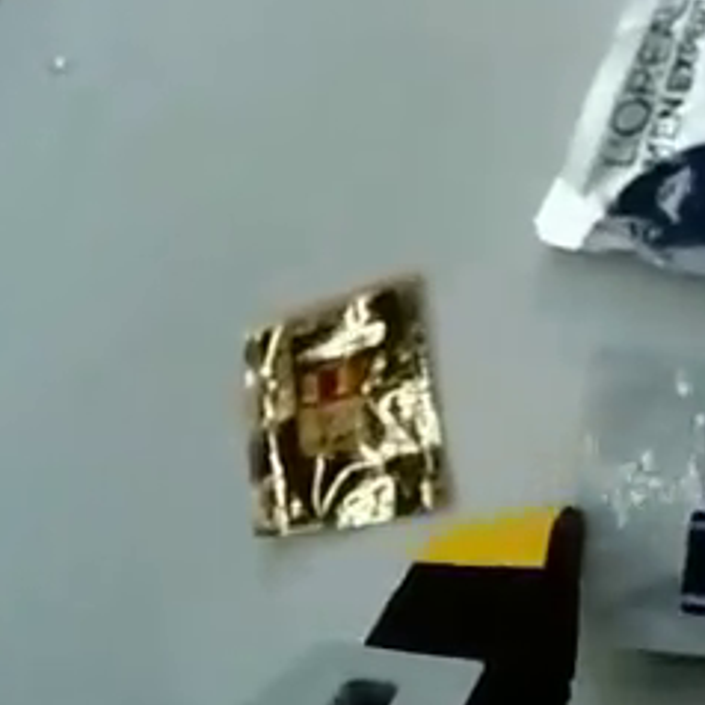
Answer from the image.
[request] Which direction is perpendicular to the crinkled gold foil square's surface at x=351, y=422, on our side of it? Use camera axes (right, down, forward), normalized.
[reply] [-0.55, -0.26, -0.80]
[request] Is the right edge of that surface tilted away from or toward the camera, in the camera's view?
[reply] Toward
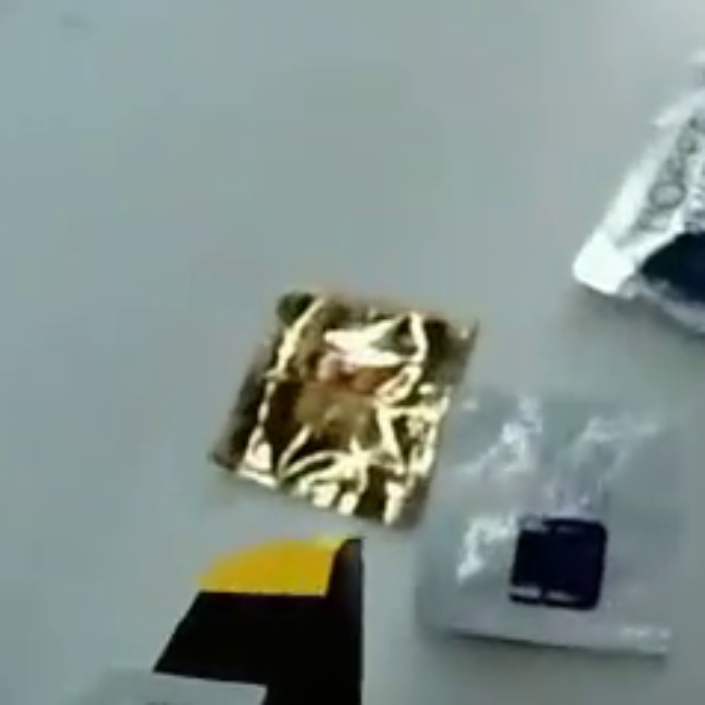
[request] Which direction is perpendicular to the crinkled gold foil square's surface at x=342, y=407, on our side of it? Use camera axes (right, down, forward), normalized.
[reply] [-0.34, -0.42, -0.84]
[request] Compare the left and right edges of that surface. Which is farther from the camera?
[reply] Left
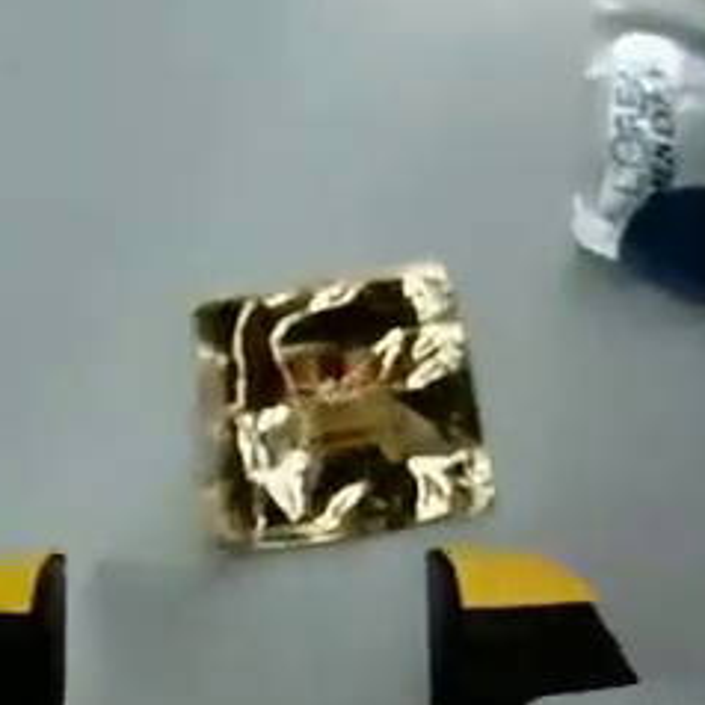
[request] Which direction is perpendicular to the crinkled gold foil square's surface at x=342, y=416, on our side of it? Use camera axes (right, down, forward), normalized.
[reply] [0.03, -0.35, -0.93]
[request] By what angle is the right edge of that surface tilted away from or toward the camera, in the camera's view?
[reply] Away by 1°
